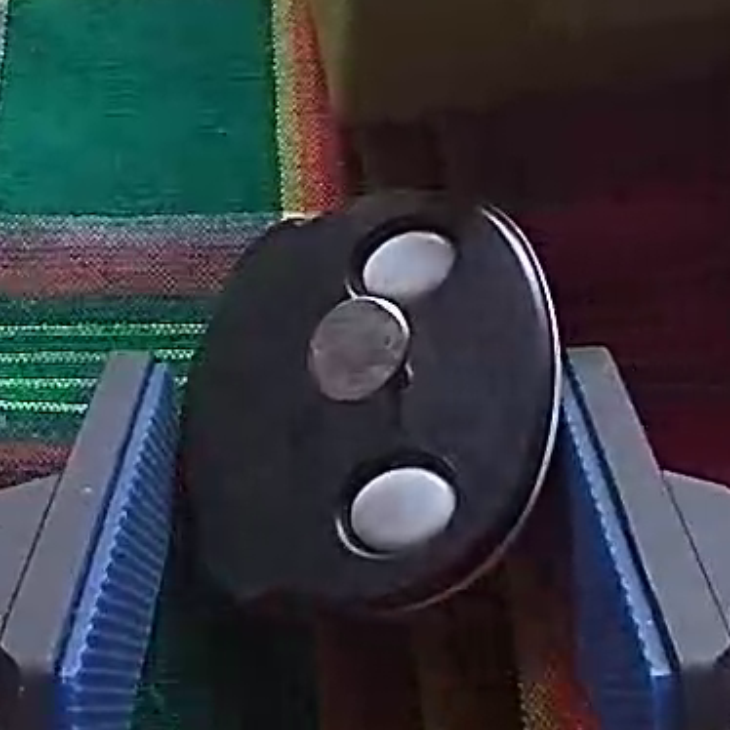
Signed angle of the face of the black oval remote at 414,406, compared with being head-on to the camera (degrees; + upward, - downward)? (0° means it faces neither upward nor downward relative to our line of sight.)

22

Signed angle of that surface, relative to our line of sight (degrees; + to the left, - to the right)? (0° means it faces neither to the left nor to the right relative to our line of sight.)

19

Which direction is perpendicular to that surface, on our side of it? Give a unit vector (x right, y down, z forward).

[-0.34, -0.39, -0.85]

